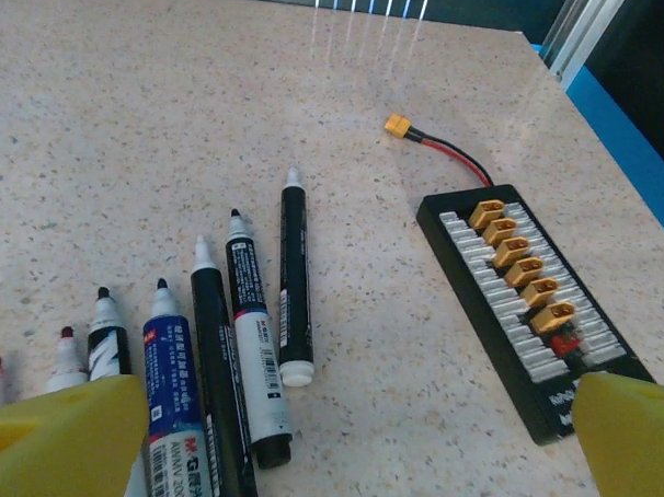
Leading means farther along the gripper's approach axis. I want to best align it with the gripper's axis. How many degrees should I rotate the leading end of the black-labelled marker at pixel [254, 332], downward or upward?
turn it 28 degrees down
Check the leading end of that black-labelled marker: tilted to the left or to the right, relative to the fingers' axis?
left
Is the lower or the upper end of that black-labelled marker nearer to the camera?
lower
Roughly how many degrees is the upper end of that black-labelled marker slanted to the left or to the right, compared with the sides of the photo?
10 degrees left
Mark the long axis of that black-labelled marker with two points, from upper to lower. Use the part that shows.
[233, 209] and [276, 466]
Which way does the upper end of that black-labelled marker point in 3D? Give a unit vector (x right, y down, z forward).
(-0.25, -0.79, 0.55)
